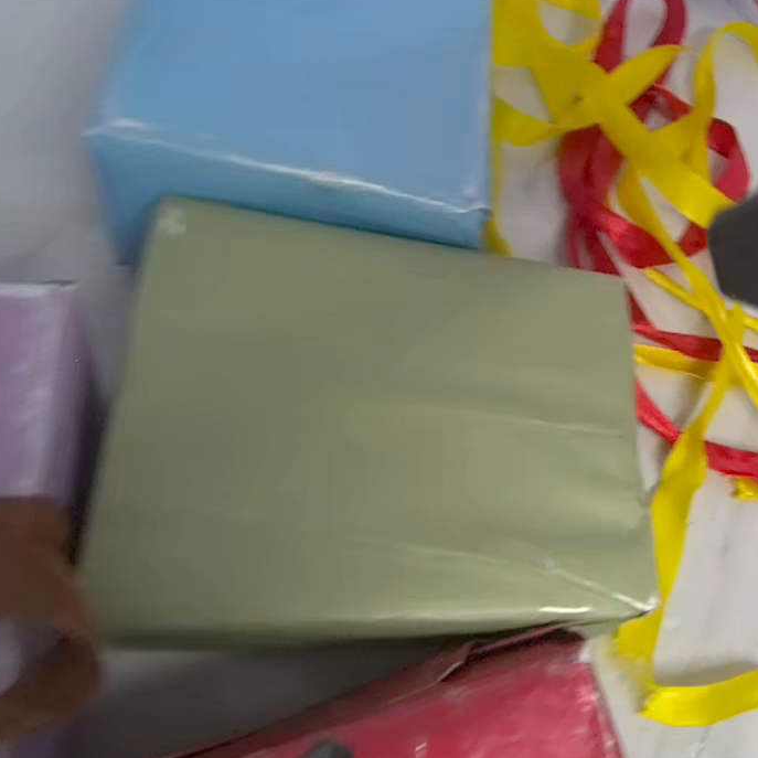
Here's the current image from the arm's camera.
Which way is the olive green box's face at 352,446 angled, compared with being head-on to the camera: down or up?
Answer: Up.
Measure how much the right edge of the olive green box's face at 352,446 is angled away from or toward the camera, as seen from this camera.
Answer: Away by 2 deg.
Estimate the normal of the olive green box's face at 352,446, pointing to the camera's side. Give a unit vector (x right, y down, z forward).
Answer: x=0.07, y=-0.41, z=-0.91
